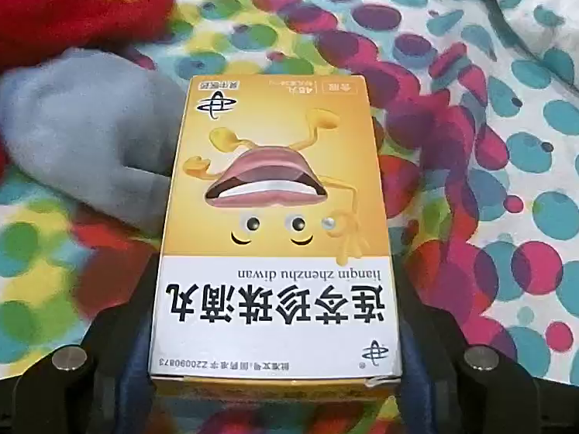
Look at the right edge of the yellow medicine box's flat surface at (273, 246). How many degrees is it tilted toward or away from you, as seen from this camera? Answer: 0 degrees.
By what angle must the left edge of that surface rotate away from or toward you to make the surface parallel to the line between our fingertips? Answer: 0 degrees.
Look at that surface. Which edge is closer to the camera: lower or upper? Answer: The lower edge.
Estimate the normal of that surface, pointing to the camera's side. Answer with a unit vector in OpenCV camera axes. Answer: x=0.03, y=-0.48, z=-0.88
